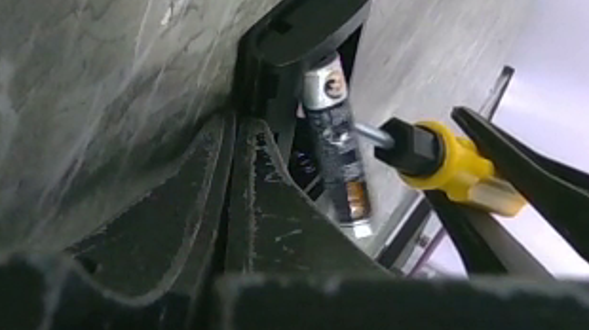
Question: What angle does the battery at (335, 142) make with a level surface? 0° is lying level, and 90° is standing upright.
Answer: 25°

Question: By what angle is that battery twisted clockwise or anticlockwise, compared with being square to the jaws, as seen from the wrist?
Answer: Anticlockwise by 14°

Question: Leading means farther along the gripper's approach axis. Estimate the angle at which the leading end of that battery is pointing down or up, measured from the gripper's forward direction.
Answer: Up by 65°

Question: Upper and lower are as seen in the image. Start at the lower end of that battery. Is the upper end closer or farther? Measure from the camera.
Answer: Closer

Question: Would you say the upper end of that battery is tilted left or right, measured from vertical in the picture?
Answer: Left

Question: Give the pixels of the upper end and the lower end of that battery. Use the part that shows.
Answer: (318, 59) and (352, 229)

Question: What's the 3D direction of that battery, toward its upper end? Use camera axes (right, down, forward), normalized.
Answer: (-0.19, -0.81, -0.56)

